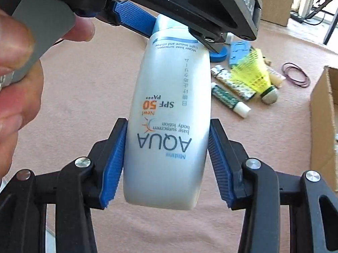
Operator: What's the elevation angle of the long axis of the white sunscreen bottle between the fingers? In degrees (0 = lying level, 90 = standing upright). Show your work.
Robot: Ends: upper (x=179, y=16); lower (x=158, y=208)
Axis, lower to upper (right, down, forward): x=0.10, y=-0.96, z=0.26
Up: x=-0.02, y=-0.55, z=-0.84
Result: 18°.
